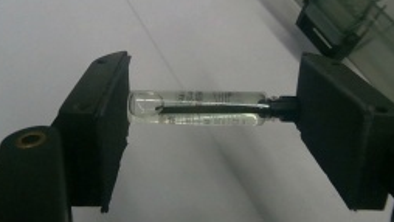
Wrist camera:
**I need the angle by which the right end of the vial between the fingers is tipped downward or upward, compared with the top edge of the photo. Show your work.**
Ends: right (269, 110); left (127, 107)
Result: 1 deg down

